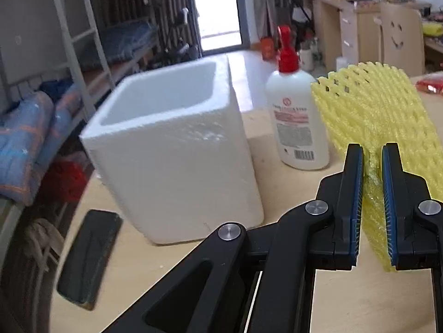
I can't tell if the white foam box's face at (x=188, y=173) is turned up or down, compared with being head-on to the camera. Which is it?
Down.

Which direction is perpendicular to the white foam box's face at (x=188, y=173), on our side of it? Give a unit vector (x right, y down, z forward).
x=0.02, y=0.59, z=-0.80

